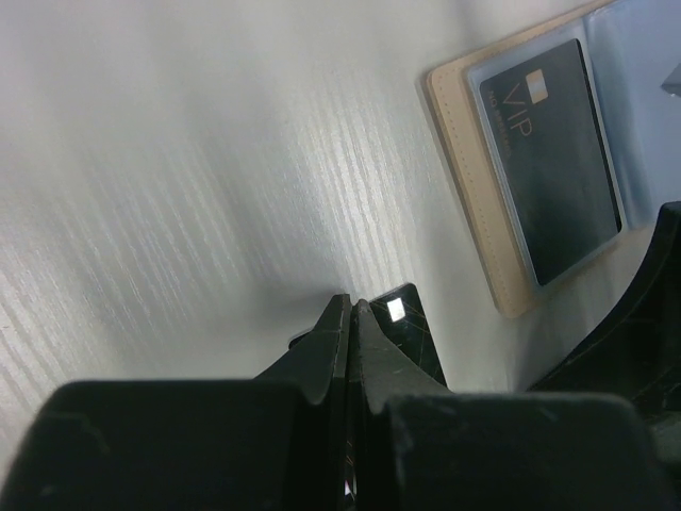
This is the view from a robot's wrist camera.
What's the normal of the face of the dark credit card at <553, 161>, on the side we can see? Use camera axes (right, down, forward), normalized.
[0.34, 0.15, -0.93]
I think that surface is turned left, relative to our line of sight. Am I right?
No
